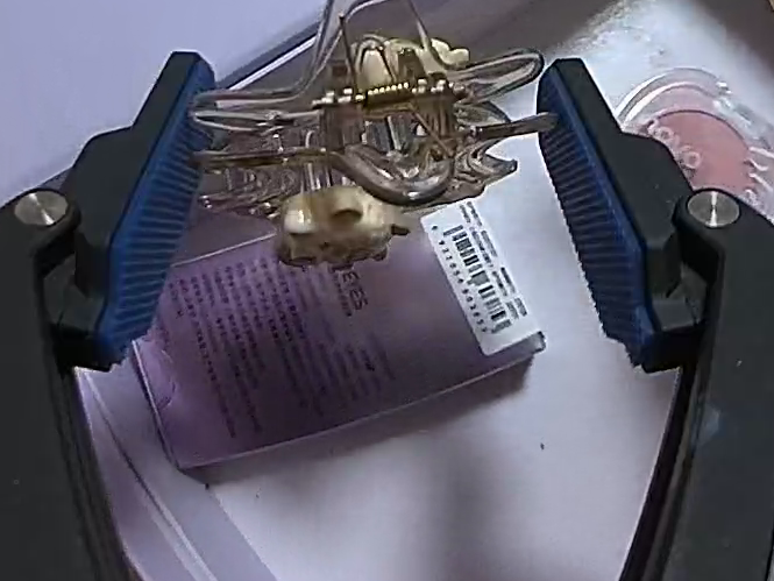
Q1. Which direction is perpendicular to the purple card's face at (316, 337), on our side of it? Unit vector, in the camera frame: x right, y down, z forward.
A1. [-0.04, -0.05, -1.00]

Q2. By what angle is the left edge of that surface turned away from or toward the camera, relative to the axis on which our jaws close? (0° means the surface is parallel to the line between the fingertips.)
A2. 4° away from the camera

